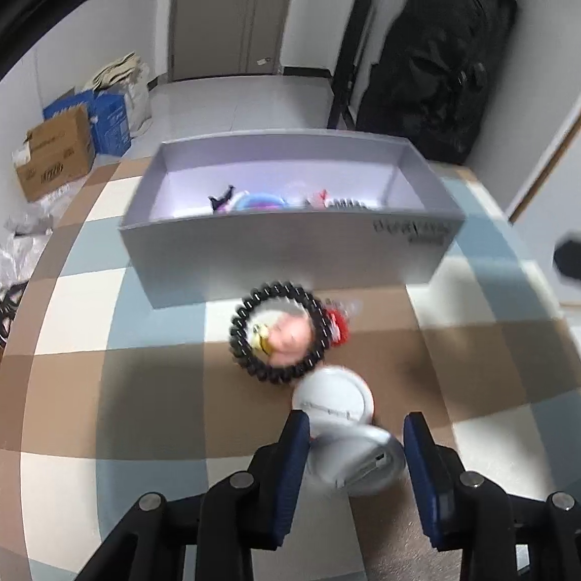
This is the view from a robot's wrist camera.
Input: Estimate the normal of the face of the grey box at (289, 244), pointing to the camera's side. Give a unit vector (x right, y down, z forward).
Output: x=0.13, y=0.77, z=-0.62
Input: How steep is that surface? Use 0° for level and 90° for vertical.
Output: 89 degrees
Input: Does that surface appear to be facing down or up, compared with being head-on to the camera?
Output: down
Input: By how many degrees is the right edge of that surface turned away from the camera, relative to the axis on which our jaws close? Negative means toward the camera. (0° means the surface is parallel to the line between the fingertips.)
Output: 14
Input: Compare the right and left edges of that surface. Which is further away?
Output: right
